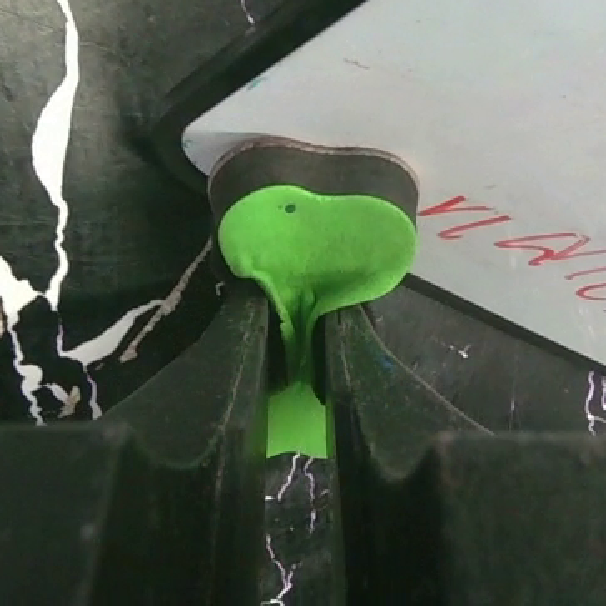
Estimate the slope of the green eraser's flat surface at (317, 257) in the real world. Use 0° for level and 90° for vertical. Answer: 34°.
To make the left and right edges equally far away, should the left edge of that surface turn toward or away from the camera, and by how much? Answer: Turn it 1° away from the camera.
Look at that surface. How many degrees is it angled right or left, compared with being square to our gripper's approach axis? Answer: 0°.
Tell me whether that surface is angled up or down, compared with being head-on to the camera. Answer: Down.
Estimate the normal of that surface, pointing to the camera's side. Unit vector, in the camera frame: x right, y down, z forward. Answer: (0.00, 0.59, -0.81)
